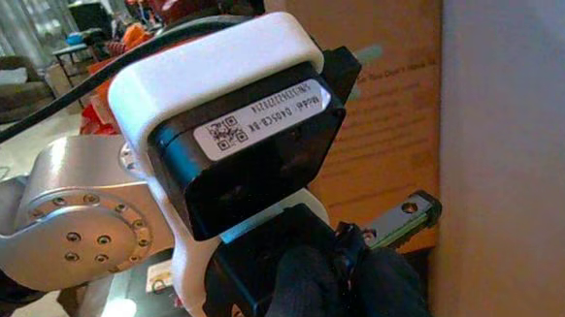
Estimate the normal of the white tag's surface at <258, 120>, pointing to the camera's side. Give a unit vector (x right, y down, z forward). (0.16, -0.48, -0.86)
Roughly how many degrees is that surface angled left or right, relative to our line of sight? 8 degrees right
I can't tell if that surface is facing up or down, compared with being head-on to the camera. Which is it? Up
